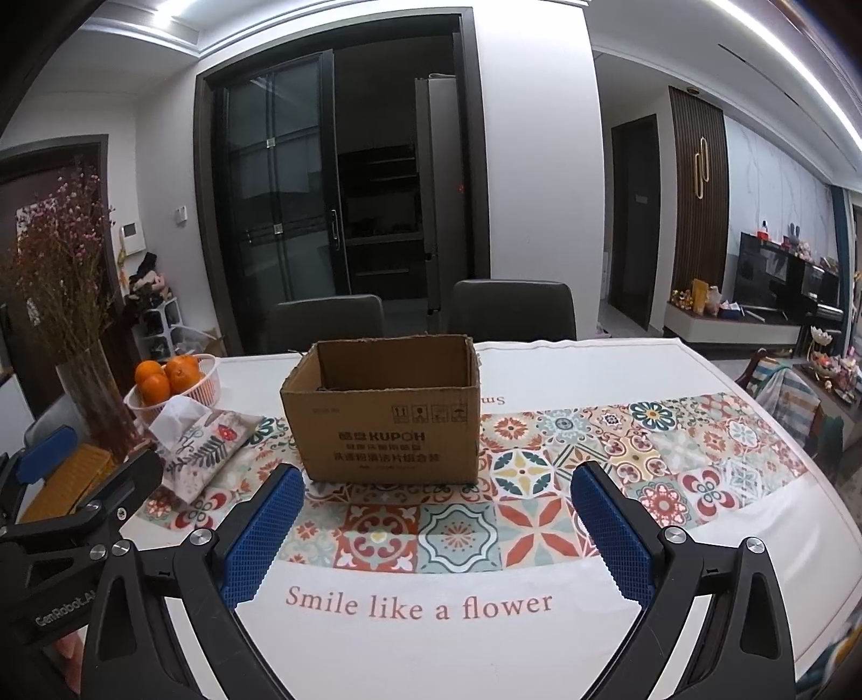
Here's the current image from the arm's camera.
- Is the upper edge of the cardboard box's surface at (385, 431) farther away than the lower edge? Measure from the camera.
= No
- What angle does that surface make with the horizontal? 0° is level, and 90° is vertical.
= 89 degrees
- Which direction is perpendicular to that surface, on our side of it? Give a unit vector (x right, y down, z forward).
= x=-0.05, y=0.42, z=-0.90
